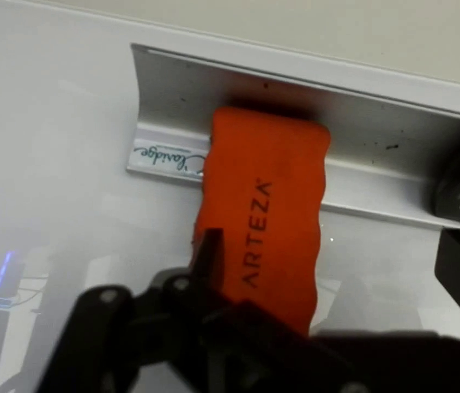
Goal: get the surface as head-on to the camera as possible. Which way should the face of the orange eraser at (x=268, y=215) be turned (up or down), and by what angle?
Turn it 13 degrees down
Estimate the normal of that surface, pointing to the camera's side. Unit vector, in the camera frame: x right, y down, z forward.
(0.05, -0.26, -0.96)
